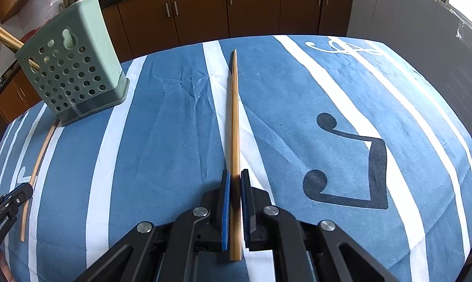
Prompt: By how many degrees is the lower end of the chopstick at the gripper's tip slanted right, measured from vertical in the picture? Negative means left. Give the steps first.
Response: Ends: lower x=235, y=260; upper x=235, y=49
Result: 0

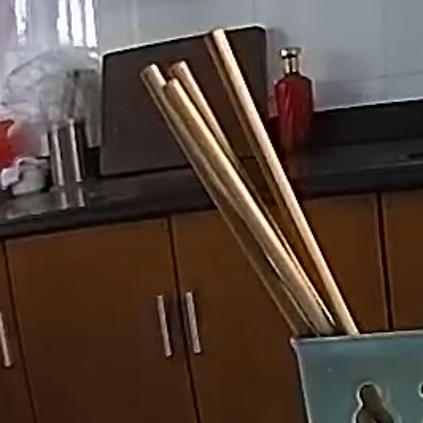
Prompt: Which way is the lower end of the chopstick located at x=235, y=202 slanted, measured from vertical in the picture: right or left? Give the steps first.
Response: Ends: lower x=323, y=340; upper x=151, y=63
Result: Right

